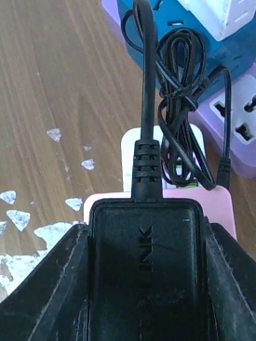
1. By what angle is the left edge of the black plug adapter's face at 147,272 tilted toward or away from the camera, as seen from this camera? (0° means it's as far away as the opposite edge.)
away from the camera by 5°
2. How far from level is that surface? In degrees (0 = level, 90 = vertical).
4°
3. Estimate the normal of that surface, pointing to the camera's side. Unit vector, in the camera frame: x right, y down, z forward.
[-0.14, -0.14, -0.98]
